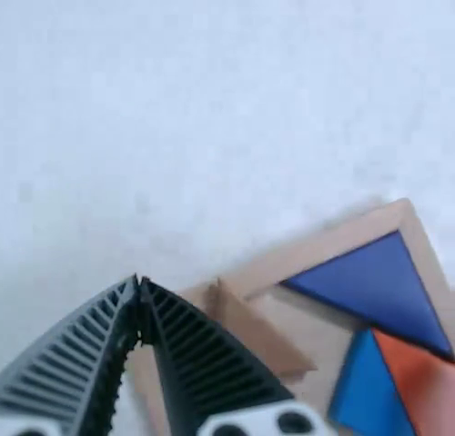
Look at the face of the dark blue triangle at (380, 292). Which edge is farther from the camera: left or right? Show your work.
Normal (right, down, forward): [0.17, -0.16, -0.97]
Result: The right edge.
